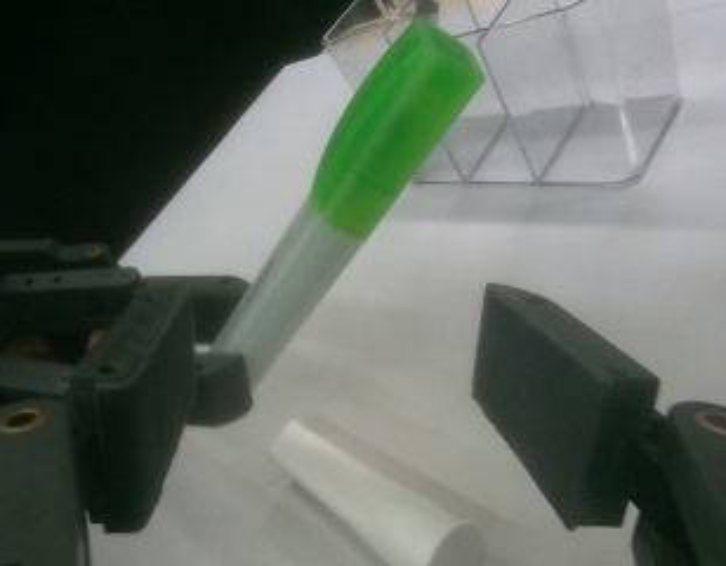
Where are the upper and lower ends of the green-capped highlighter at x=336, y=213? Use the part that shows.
x=450, y=37 and x=233, y=370
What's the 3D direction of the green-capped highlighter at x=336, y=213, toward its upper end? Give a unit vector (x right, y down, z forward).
(0.51, -0.67, -0.54)
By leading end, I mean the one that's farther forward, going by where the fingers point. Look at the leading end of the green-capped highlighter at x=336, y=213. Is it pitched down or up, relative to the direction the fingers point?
Down.
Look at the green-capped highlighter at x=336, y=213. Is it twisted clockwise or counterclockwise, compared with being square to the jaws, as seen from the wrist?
Clockwise.
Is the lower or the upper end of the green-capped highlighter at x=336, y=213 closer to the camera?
Upper.
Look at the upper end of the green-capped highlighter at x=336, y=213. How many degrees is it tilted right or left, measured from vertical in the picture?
Right by 33°.
